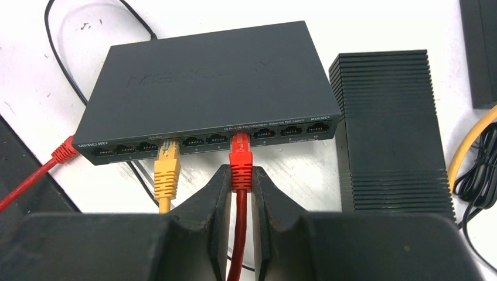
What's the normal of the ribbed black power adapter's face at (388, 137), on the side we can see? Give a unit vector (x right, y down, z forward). (-0.06, -0.19, -0.98)
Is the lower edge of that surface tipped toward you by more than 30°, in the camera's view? Nope.
